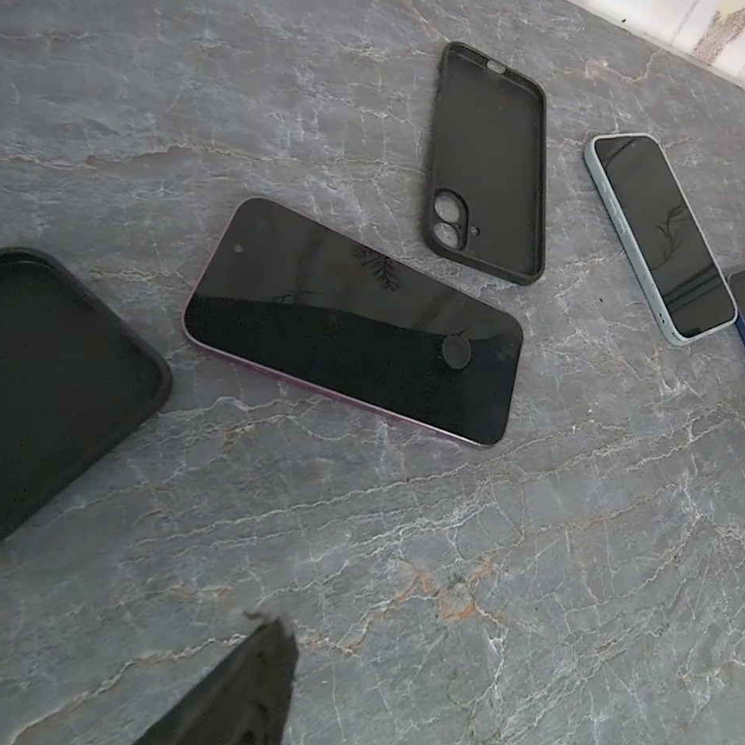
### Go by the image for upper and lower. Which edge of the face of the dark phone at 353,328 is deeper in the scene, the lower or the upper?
Upper.

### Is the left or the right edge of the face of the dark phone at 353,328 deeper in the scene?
Right.

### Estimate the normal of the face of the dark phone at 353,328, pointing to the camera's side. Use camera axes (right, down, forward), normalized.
(0.24, -0.27, -0.93)

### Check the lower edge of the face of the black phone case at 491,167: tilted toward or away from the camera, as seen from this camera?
Toward.

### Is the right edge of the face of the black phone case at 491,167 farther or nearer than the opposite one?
Farther.

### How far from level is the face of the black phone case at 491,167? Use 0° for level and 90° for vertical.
1 degree.

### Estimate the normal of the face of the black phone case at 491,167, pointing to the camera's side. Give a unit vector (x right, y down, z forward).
(0.22, -0.31, -0.92)

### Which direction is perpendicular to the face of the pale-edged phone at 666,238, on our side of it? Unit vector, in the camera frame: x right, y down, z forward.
(0.23, -0.30, -0.93)

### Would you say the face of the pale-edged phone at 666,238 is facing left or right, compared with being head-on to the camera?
Right.

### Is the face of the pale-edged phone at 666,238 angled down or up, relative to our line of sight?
Up.

